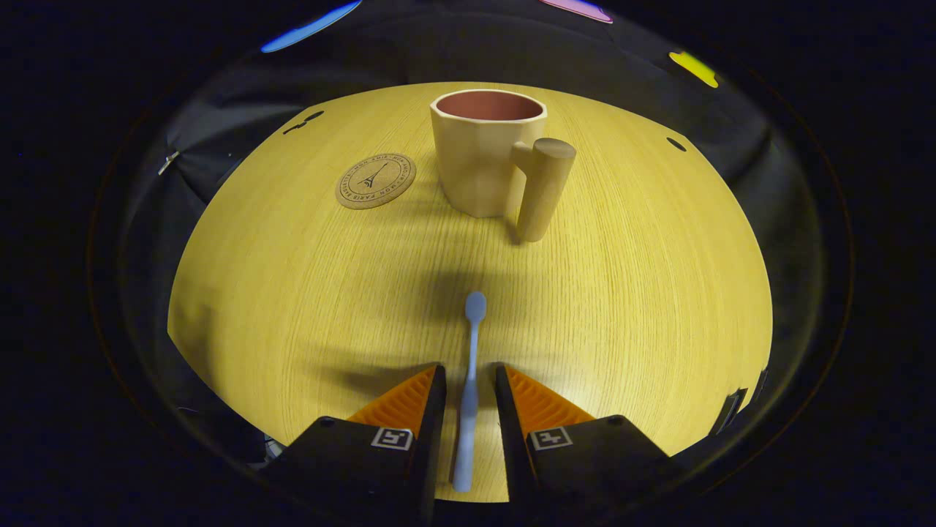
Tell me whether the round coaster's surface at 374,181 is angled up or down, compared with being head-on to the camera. Up
